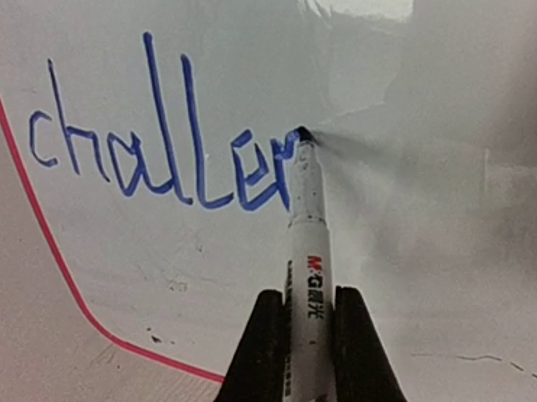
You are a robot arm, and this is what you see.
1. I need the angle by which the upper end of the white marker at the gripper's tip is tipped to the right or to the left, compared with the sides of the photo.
1° left.
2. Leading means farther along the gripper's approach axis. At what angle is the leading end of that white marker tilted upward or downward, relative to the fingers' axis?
0°.
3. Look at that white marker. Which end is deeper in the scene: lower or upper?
Upper.
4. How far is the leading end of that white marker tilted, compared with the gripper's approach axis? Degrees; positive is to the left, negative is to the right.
1
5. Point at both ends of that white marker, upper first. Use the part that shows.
column 306, row 127 and column 312, row 401
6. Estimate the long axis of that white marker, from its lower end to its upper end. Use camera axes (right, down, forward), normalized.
[0.05, -0.68, 0.73]
